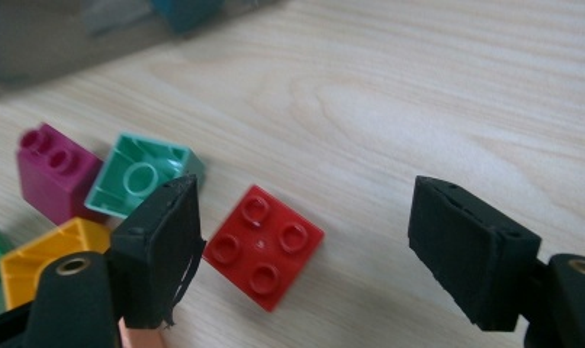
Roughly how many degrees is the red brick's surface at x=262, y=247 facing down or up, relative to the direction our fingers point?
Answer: up by 36 deg
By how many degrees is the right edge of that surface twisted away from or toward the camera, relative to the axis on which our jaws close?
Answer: toward the camera by 2 deg
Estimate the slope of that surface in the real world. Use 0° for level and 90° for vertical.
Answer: 5 deg
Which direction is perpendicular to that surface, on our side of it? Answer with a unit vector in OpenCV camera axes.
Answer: (0.01, -0.32, -0.95)
